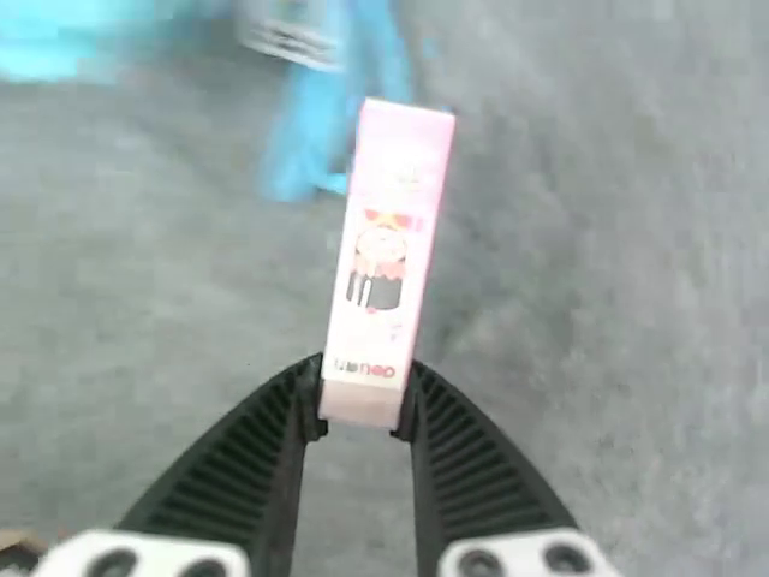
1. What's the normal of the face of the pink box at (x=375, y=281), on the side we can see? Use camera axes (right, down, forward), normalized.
(0.04, 0.20, -0.98)
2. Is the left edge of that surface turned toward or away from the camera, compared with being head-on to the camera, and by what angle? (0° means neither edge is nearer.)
1° toward
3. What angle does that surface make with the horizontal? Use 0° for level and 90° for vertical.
11°
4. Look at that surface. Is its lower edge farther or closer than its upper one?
farther
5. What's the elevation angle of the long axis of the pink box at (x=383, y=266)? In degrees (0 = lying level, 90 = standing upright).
6°
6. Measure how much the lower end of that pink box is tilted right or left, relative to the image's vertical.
9° left
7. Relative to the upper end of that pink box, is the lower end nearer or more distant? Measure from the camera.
more distant
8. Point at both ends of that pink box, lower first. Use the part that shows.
(x=358, y=423) and (x=410, y=106)
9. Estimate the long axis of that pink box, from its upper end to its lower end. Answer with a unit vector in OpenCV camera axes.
(-0.16, 0.97, 0.20)
